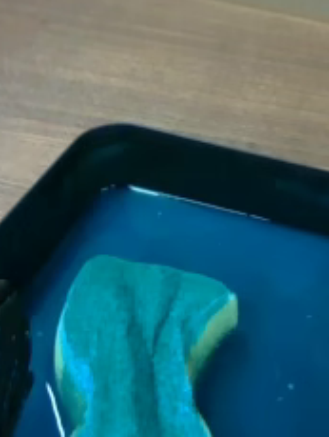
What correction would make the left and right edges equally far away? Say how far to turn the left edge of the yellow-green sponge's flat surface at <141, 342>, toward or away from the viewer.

turn it toward the viewer by 4°

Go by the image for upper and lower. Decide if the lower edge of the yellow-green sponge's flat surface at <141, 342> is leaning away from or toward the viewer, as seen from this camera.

toward the viewer

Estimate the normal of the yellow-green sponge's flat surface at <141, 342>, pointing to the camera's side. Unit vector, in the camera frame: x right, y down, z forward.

[-0.02, -0.71, -0.70]

